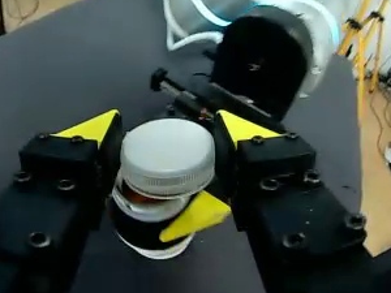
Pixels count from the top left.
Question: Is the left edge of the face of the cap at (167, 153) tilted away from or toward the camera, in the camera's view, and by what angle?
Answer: Toward by 3 degrees

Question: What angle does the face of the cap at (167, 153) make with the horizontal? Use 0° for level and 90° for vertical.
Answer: 9 degrees

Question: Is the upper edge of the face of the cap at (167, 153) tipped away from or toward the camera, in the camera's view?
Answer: Away

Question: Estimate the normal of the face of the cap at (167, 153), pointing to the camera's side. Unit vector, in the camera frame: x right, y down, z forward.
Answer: x=0.10, y=-0.62, z=-0.78

